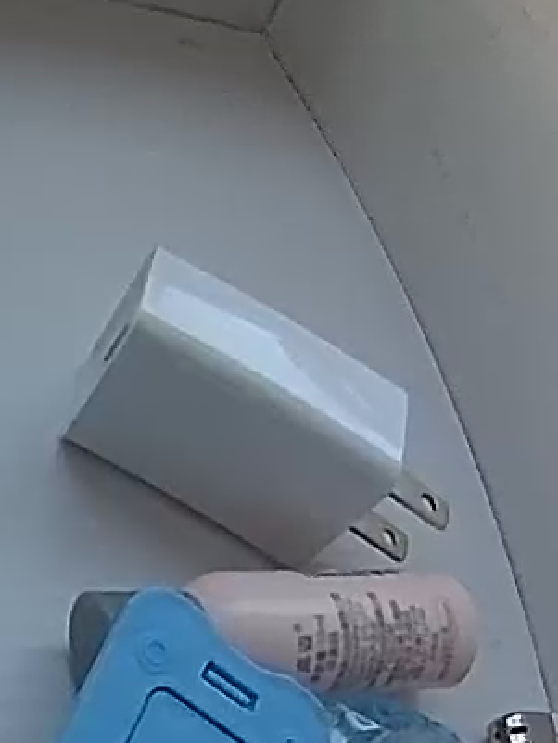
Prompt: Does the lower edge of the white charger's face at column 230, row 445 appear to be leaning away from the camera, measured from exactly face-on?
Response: Yes

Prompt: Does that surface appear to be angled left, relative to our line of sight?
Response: Yes

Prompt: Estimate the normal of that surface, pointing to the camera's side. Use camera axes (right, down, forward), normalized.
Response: [-0.17, 0.64, -0.75]

